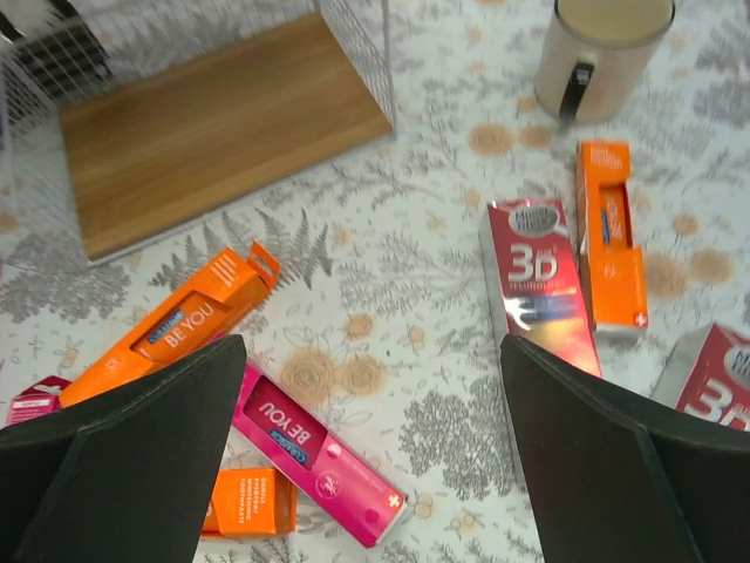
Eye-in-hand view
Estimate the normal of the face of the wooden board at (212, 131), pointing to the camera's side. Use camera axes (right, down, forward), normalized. [-0.09, -0.41, -0.91]
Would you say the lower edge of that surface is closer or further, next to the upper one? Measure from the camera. closer
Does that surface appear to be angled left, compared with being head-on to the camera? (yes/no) yes
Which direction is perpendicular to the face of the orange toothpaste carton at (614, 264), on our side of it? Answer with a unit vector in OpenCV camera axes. [-0.11, -0.44, -0.89]
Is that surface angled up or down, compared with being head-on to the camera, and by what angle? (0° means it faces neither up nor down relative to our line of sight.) 29° up
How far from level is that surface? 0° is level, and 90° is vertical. 3°
